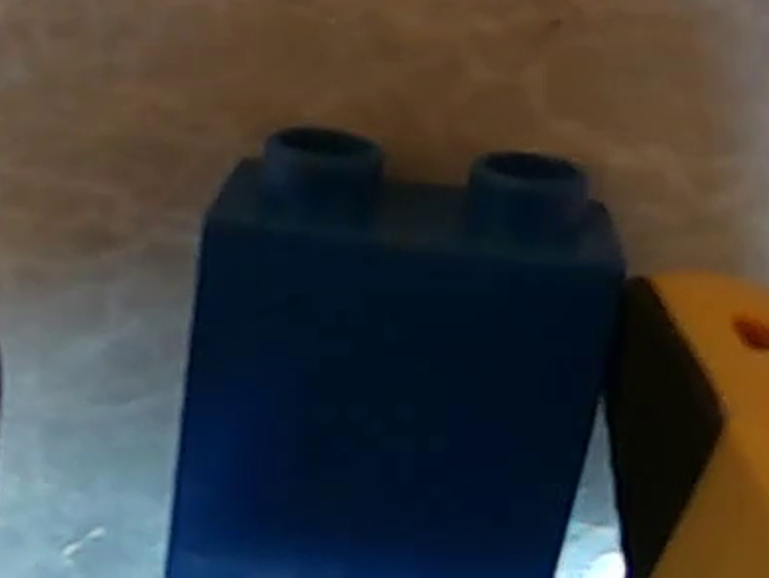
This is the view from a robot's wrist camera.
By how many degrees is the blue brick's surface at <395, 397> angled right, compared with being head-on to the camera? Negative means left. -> 1
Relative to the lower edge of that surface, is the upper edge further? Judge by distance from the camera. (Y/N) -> N
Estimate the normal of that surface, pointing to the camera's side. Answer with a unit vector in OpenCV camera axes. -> x=0.00, y=0.39, z=-0.92
